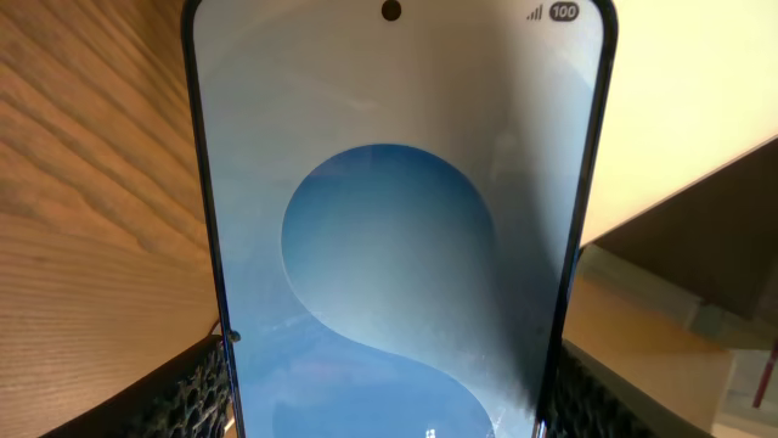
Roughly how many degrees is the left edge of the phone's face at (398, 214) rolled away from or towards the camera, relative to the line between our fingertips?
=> away from the camera by 3 deg
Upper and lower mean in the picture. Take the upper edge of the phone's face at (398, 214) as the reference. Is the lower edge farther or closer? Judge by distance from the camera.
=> farther
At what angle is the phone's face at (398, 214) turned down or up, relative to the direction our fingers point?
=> up by 9 deg
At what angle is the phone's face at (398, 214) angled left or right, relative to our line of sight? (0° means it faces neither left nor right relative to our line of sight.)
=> left by 2 deg
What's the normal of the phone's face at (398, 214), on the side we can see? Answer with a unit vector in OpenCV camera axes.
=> [-0.05, 0.30, -0.95]
